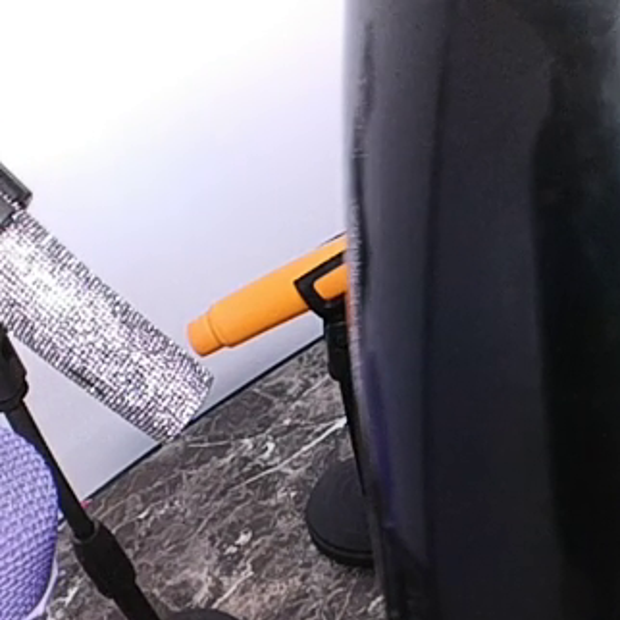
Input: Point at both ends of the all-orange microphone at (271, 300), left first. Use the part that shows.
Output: (191, 344) and (353, 260)
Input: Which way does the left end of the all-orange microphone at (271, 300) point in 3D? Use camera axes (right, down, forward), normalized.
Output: (-0.85, 0.40, 0.33)
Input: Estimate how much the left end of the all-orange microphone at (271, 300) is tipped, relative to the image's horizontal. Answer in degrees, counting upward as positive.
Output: -27
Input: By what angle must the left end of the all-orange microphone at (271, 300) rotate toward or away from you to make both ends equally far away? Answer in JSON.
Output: {"turn": "toward", "degrees": 23}
